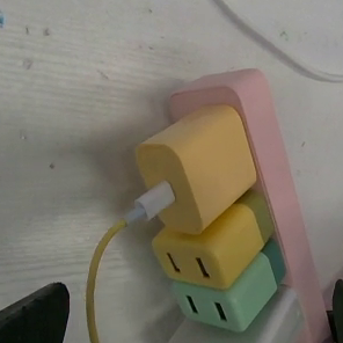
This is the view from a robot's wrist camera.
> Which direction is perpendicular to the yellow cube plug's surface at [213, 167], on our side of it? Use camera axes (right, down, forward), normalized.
(0.66, 0.06, -0.75)
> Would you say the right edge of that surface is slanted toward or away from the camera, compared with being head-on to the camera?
away
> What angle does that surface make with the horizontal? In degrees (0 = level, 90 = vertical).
12°
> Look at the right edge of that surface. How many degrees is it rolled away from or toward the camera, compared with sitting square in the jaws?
away by 47°
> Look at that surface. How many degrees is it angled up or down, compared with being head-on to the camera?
down by 5°
